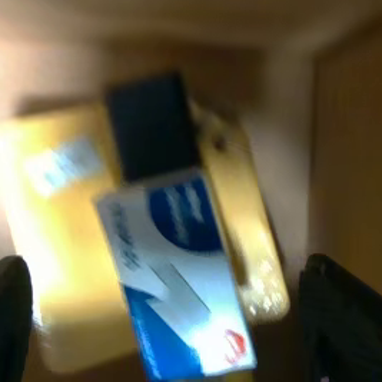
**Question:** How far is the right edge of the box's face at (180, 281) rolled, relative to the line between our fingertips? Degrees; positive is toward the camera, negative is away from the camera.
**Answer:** 5

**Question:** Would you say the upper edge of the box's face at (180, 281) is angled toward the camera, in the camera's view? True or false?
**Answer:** True

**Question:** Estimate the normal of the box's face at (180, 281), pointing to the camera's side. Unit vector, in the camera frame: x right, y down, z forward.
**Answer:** (-0.03, 0.17, -0.98)

